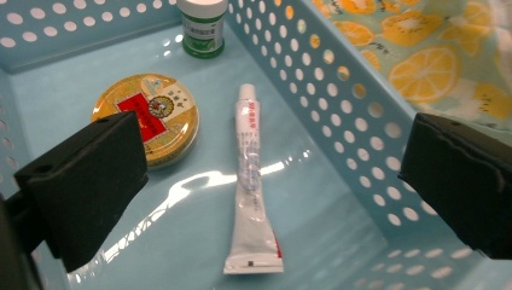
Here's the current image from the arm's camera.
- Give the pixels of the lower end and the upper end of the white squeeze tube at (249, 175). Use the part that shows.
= (253, 274) and (245, 83)
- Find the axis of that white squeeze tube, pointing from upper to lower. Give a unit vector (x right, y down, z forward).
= x=0.05, y=0.92, z=-0.38
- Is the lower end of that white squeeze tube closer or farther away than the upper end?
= Closer.
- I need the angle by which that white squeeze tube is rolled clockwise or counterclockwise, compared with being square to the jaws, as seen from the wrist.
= Counterclockwise by 4 degrees.
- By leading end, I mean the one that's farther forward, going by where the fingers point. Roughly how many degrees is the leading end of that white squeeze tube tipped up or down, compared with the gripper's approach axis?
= Up by 50 degrees.
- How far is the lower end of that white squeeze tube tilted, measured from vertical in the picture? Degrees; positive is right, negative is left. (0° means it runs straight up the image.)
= 2
